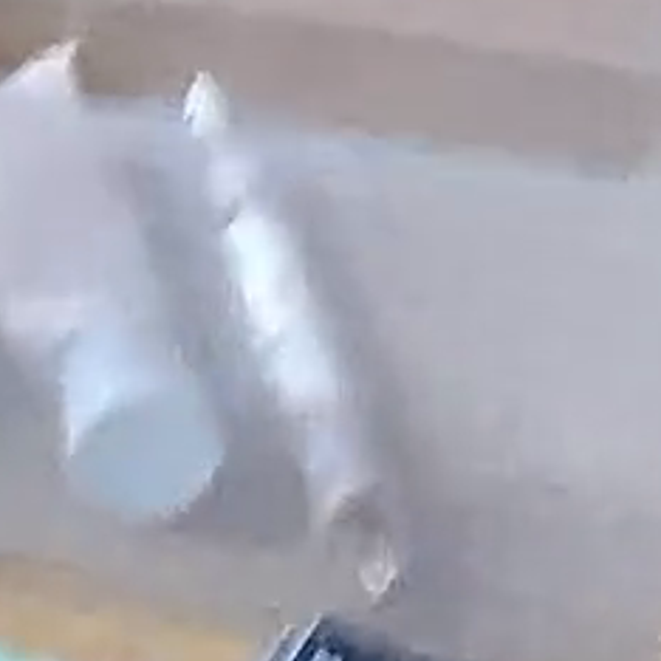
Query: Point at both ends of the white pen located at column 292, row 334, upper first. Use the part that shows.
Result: column 193, row 79 and column 380, row 594
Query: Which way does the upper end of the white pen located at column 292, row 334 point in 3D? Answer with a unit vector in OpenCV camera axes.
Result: x=-0.27, y=-0.80, z=-0.53
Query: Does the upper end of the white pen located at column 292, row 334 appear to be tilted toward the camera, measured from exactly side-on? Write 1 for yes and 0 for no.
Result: 1
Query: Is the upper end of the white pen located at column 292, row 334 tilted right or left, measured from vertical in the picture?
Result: left
